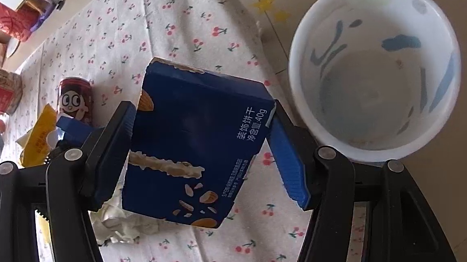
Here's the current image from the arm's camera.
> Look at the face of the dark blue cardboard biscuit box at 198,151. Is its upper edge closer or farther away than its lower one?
closer
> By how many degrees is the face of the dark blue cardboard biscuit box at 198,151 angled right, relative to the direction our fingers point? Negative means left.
-1
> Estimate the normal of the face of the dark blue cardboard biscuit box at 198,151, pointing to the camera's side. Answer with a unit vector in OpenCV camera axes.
(0.11, 0.32, -0.94)
